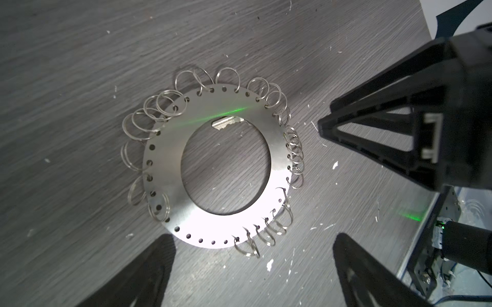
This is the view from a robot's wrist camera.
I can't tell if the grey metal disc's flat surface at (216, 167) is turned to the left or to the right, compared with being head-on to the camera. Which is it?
right
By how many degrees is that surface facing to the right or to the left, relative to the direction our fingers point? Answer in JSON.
{"direction": "right", "degrees": 27}
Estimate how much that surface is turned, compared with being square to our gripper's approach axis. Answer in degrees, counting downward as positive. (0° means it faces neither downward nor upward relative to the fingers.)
-29
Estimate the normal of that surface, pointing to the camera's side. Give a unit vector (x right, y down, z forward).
[0.39, -0.01, -0.92]
